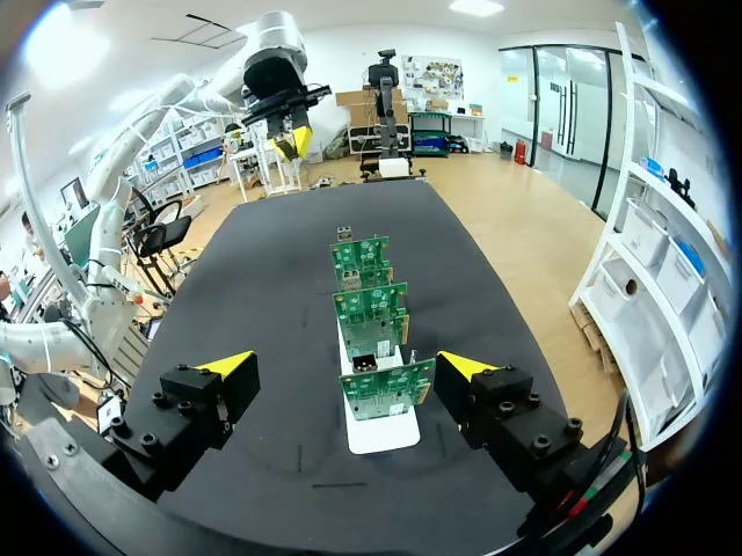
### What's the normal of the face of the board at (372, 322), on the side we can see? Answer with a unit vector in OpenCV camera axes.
[0.17, 0.66, -0.73]

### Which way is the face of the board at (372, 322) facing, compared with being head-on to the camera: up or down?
Down

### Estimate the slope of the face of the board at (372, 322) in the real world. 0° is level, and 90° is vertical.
89 deg

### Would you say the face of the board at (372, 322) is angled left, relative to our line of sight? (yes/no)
No

